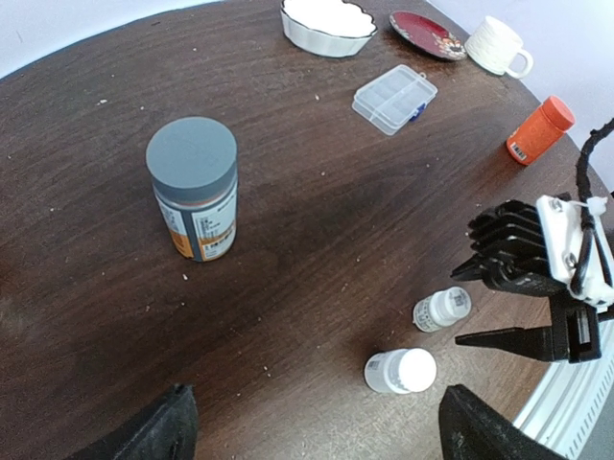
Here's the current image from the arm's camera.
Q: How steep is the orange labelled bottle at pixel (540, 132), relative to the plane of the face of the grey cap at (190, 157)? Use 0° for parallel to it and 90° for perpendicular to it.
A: 89 deg
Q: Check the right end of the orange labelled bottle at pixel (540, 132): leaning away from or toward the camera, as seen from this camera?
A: toward
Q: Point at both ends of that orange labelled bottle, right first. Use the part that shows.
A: (566, 106) and (513, 157)
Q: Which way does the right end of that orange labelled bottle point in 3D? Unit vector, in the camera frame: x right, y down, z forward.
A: [0.19, -0.43, -0.88]
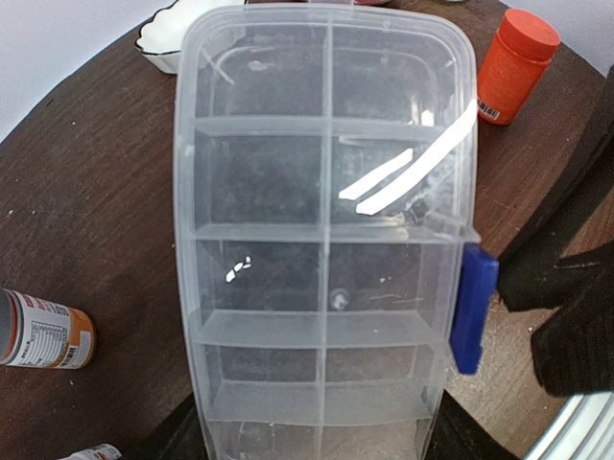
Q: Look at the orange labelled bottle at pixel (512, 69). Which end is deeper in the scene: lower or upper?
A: lower
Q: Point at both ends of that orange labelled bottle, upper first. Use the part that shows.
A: (534, 15) and (488, 121)
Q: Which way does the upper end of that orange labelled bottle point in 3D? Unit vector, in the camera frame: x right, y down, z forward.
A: [-0.10, -0.42, -0.90]
